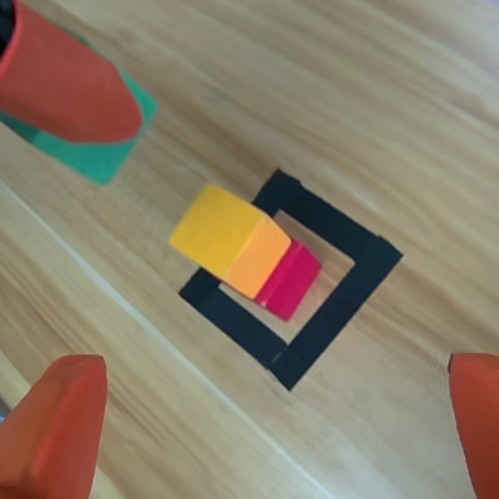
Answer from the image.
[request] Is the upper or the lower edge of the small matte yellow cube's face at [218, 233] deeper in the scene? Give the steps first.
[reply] Normal (right, down, forward): (-0.39, -0.35, -0.85)
Result: Upper.
